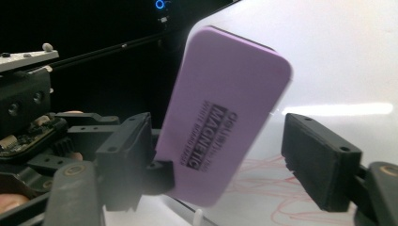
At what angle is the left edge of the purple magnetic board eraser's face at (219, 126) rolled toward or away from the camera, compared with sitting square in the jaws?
Away by 10°
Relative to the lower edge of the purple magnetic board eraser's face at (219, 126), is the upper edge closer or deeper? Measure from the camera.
Closer
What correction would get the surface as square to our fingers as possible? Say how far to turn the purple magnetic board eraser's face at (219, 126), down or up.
Turn it up by 1°
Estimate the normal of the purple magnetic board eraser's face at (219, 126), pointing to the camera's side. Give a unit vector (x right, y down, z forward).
(-0.17, 0.32, -0.93)
